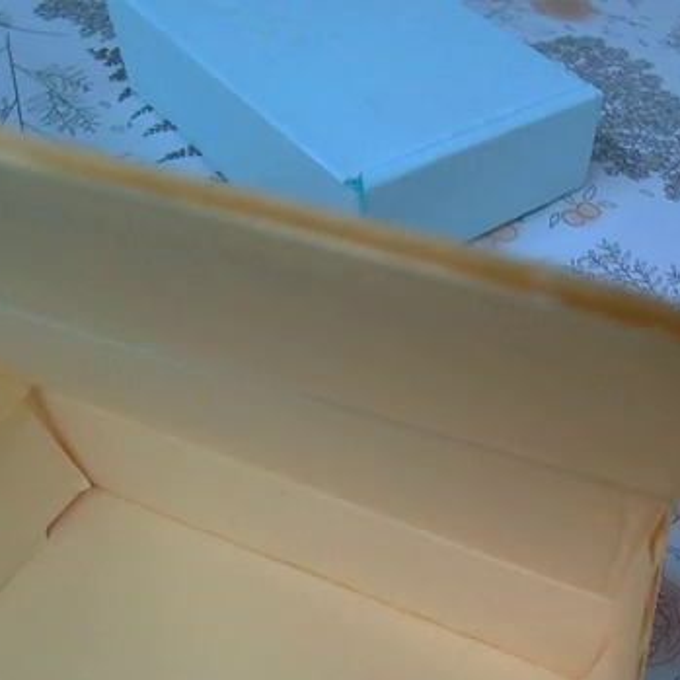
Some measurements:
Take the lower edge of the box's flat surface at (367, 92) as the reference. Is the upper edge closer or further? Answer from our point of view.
further
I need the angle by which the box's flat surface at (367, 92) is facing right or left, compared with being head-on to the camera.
left by 5°
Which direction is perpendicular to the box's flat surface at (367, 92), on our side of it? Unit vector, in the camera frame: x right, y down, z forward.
x=-0.11, y=-0.68, z=-0.72
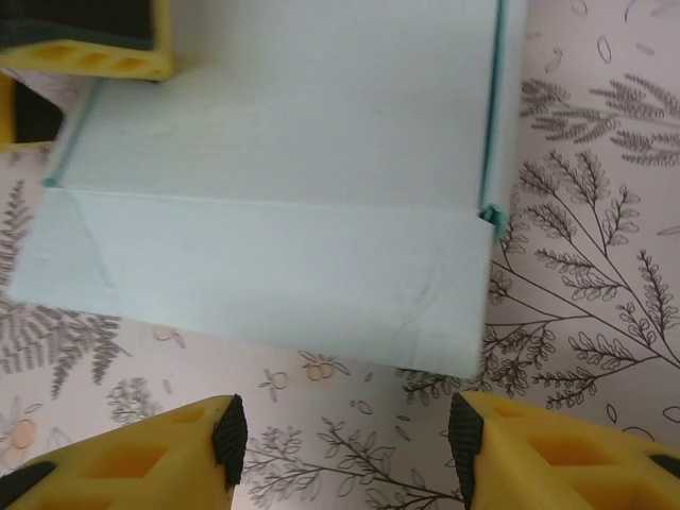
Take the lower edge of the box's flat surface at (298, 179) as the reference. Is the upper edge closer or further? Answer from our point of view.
further
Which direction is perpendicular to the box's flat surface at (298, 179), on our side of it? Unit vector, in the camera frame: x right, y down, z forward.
x=-0.22, y=-0.29, z=-0.93
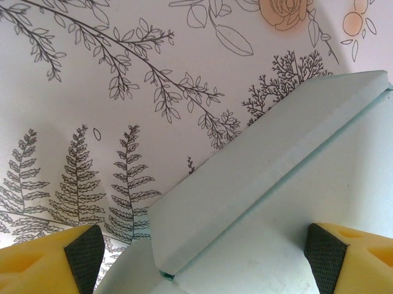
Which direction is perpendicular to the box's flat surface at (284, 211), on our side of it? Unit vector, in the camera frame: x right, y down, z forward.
x=0.30, y=0.23, z=-0.93
